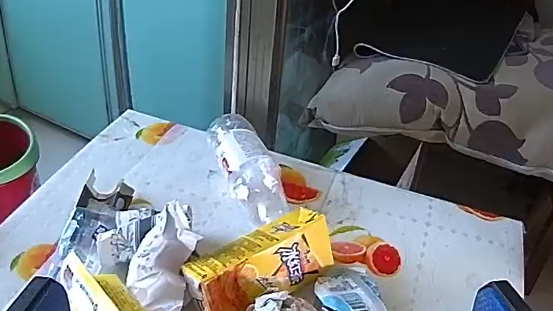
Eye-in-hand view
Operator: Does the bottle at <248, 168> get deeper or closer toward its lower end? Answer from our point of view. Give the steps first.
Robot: Ends: lower <274, 220>; upper <222, 115>
Axis, upper to lower (right, down, forward): [0.41, 0.75, -0.52]
Result: Closer
